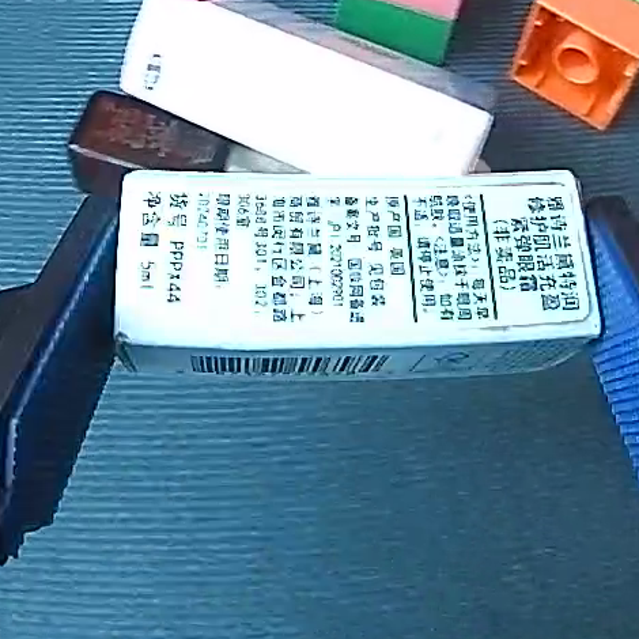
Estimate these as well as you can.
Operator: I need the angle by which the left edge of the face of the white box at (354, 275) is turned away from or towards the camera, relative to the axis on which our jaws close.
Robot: Towards by 3°.
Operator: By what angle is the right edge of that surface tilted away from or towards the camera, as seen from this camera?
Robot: Away by 5°.
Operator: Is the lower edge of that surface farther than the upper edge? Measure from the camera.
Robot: No.
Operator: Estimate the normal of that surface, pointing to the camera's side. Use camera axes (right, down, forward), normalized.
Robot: x=0.04, y=-0.26, z=-0.96
